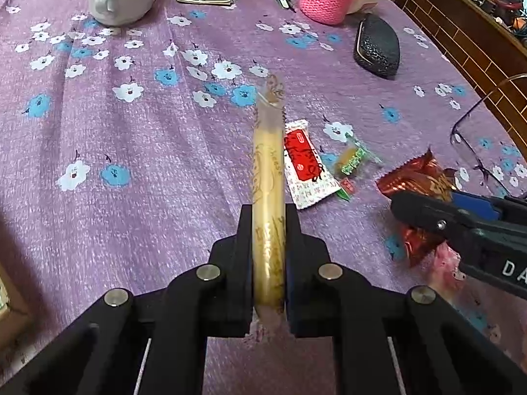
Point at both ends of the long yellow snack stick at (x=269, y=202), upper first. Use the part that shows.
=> (x=270, y=75) and (x=268, y=328)
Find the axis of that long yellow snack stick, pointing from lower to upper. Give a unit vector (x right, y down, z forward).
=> [0.02, -0.96, 0.27]
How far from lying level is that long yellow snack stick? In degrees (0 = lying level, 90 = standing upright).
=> 14 deg
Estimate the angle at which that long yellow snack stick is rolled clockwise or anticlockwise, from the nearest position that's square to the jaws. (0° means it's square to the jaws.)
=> clockwise by 1 deg
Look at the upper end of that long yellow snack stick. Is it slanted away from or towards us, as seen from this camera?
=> away
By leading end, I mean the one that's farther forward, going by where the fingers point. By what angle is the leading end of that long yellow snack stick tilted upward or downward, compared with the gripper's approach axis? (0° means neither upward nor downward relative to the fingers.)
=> up by 47 deg
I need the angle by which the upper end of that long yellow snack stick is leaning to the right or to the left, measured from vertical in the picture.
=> 0 deg
